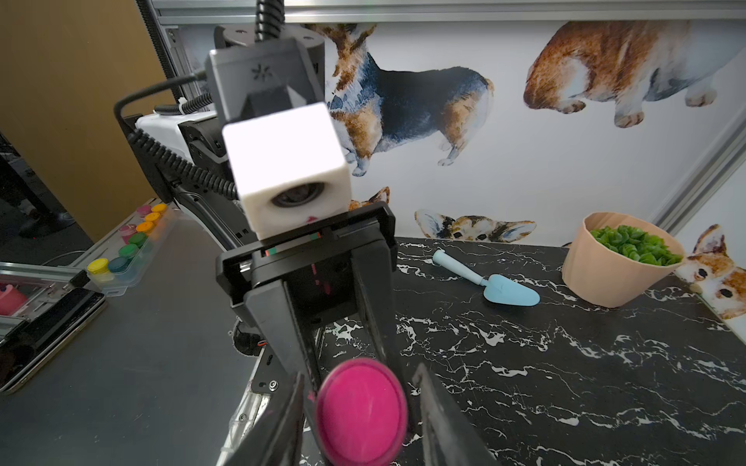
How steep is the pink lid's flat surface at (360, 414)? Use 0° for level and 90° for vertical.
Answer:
25 degrees.
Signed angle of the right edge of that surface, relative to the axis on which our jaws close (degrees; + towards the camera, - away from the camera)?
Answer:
3
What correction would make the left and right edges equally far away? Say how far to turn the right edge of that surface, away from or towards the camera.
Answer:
Turn it 3 degrees away from the camera.
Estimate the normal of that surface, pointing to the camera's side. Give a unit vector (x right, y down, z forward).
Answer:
[-0.01, -0.41, -0.91]
